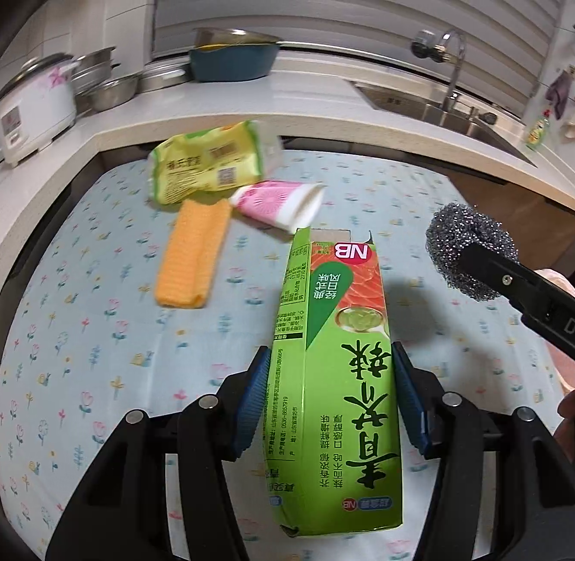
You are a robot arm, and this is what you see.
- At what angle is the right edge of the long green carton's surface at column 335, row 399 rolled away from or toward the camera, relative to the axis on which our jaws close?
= toward by 3°
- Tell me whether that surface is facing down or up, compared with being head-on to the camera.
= up
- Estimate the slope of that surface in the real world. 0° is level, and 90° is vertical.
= 10°
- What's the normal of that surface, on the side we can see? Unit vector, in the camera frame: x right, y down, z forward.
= x=-0.15, y=-0.63, z=-0.76
